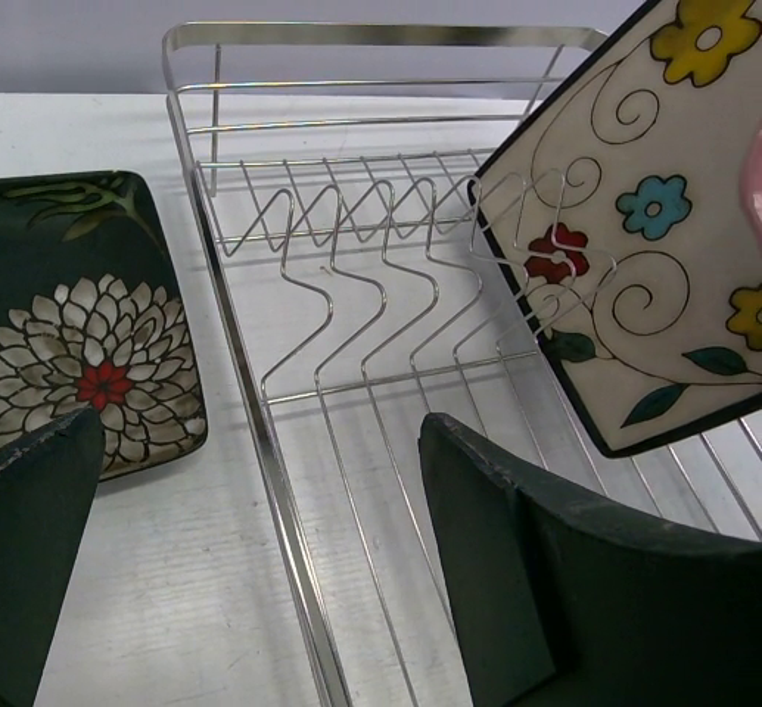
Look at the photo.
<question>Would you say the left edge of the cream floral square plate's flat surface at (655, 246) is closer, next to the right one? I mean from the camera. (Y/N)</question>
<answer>N</answer>
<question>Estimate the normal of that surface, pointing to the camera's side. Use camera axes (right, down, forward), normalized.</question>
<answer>(-0.73, -0.02, -0.68)</answer>
